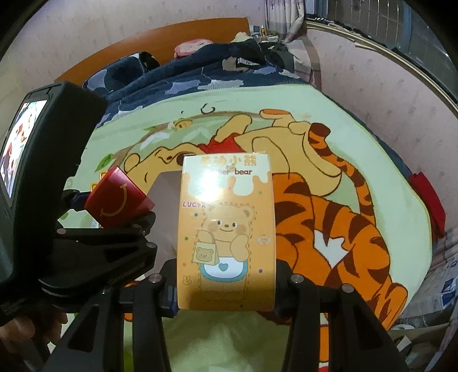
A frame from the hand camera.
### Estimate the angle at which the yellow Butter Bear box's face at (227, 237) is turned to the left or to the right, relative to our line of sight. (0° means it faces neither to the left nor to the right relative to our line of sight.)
left by 1 deg

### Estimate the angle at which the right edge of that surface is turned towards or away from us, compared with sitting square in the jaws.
towards by 2 deg

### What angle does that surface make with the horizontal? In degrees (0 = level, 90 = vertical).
16 deg

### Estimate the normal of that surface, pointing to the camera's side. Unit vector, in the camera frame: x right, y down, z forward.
(-0.01, -0.33, -0.94)

